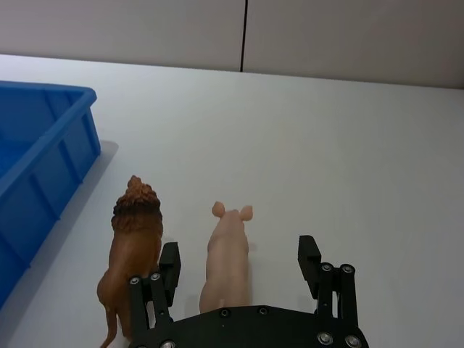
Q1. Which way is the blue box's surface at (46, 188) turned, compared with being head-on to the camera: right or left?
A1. Right.

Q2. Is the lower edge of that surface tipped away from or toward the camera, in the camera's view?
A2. Away.

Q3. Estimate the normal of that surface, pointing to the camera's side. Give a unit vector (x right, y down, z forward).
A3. [0.99, 0.12, 0.06]

